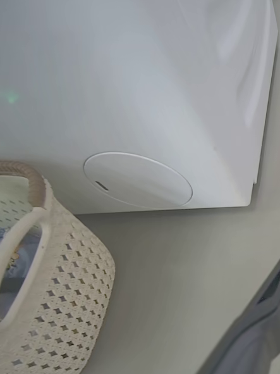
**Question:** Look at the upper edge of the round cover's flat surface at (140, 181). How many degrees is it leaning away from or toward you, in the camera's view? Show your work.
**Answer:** Normal (right, down, forward): (-0.27, 0.82, -0.50)
Result: 58 deg toward

